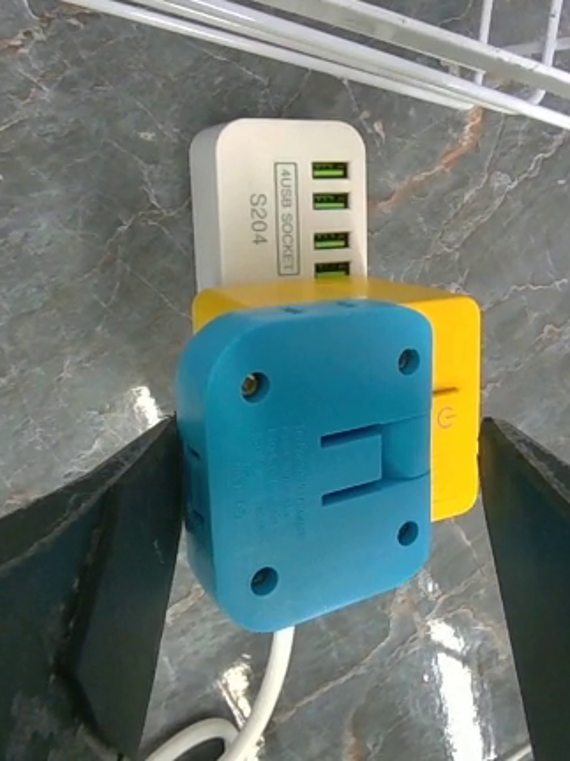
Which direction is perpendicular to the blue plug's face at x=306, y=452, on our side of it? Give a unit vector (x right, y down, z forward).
[0.43, 0.19, -0.88]
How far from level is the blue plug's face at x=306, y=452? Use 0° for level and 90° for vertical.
5 deg
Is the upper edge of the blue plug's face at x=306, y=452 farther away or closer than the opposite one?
closer
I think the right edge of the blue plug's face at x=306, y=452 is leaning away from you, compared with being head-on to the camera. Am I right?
yep
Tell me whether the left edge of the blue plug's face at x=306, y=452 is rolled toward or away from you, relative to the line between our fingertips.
toward
